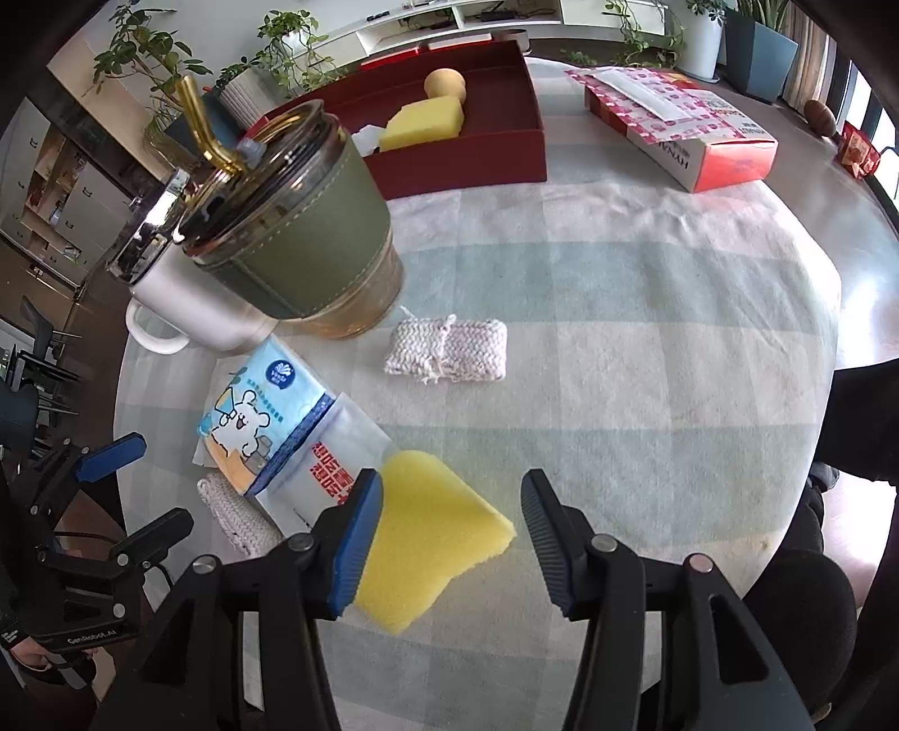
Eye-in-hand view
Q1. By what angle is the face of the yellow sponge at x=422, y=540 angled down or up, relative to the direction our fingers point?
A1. Up by 38 degrees.

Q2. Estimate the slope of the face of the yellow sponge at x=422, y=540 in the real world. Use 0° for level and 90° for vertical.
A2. 10 degrees.

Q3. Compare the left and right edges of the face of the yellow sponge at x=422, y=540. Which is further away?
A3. Left.

